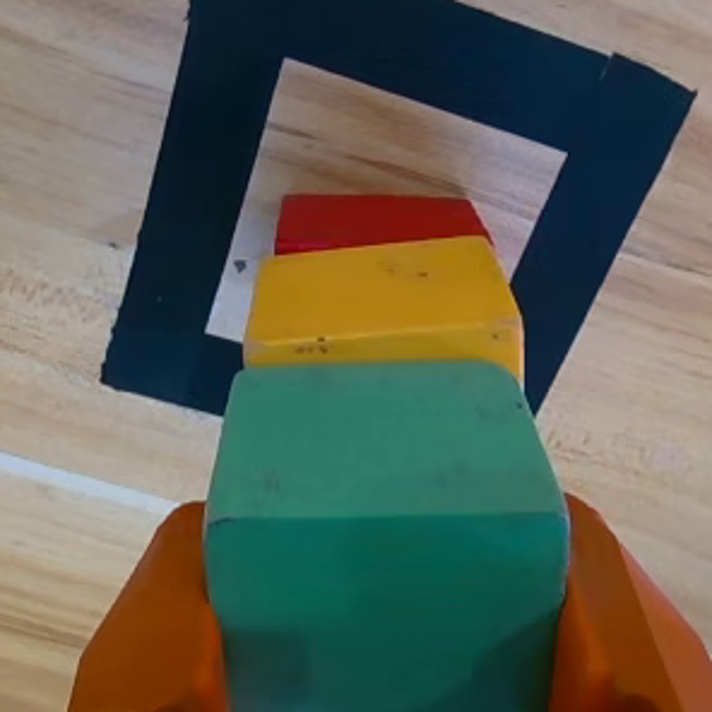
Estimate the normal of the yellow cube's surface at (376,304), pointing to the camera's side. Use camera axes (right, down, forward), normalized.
(-0.11, -0.91, -0.41)

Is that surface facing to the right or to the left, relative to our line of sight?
to the left

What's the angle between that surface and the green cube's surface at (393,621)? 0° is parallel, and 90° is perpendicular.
87°

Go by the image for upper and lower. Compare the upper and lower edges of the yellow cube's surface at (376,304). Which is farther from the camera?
the upper edge

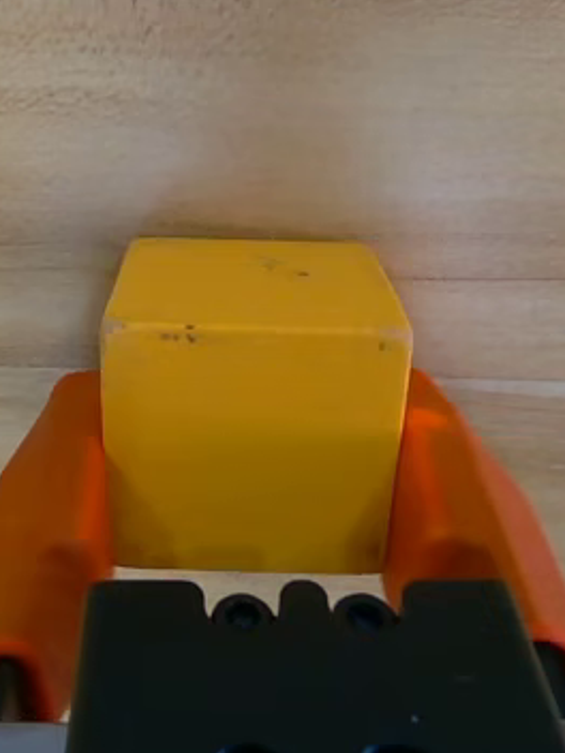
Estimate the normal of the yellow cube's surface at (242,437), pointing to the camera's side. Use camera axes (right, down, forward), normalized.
(0.07, 0.42, -0.90)

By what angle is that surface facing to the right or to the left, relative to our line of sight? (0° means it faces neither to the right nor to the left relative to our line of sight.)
to the right by 2°

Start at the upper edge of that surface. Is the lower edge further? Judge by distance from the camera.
yes

